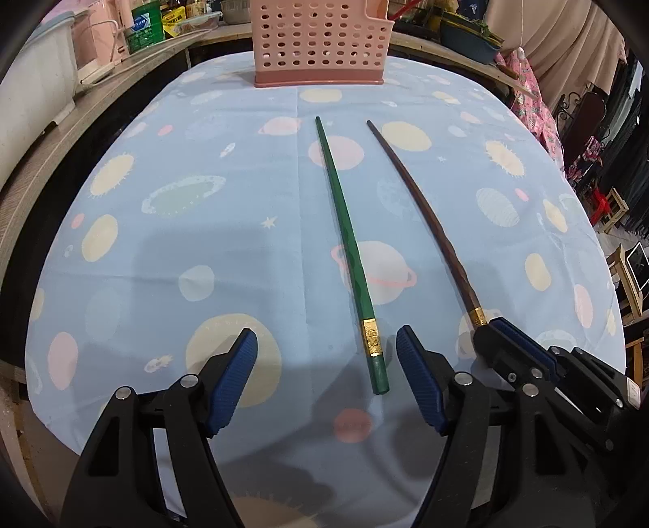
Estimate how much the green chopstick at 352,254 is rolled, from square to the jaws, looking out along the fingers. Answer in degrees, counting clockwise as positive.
-12
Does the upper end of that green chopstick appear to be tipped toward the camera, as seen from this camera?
no
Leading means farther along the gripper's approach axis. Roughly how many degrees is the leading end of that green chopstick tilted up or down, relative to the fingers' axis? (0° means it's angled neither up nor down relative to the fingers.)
up by 47 degrees
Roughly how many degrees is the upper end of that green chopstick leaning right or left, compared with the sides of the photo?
left by 13 degrees
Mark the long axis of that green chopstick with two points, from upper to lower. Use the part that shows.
317,117 and 381,394
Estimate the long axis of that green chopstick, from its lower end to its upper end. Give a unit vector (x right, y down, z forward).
[-0.15, -0.87, 0.46]
